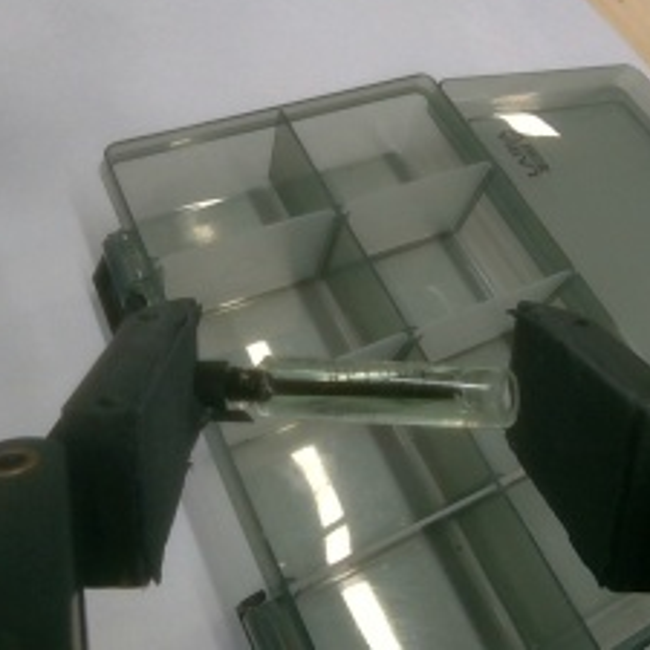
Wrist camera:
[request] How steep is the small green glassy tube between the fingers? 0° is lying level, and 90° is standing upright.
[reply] 10°
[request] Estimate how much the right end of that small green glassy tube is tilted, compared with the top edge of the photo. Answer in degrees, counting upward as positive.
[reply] -3
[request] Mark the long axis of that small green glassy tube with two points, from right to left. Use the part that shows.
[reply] x=515, y=401 and x=225, y=386
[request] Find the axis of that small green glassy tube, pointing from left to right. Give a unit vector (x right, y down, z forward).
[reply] x=1.00, y=0.04, z=-0.03
